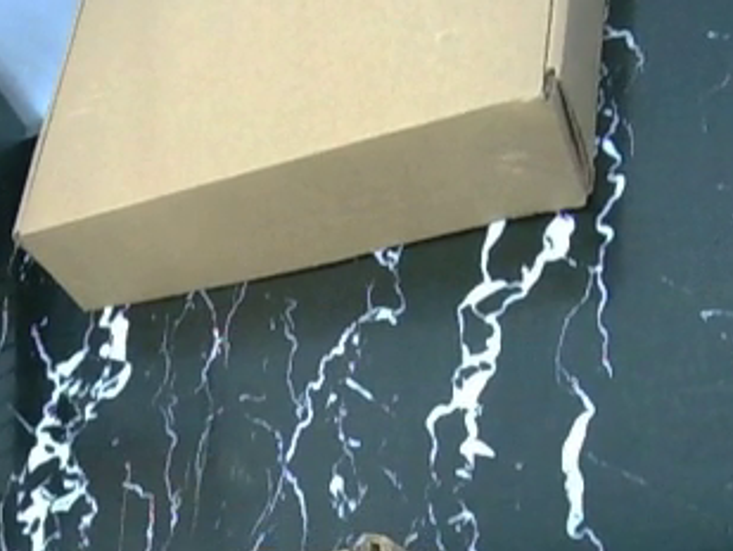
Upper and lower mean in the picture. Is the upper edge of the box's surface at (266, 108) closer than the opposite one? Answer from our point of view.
Nope
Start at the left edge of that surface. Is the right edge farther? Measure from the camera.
Nope
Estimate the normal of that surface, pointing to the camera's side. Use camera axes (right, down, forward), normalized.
(-0.38, -0.56, -0.73)
